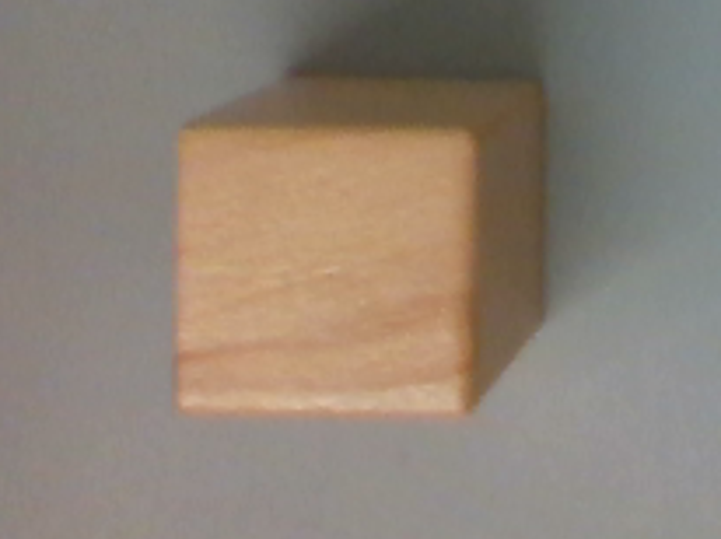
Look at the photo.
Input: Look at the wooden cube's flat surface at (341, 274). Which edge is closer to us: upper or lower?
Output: the upper edge
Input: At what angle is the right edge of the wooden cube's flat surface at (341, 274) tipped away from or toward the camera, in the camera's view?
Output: 19 deg toward the camera
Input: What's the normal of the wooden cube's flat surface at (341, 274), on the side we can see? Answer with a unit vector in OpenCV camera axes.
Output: x=-0.31, y=0.26, z=-0.92
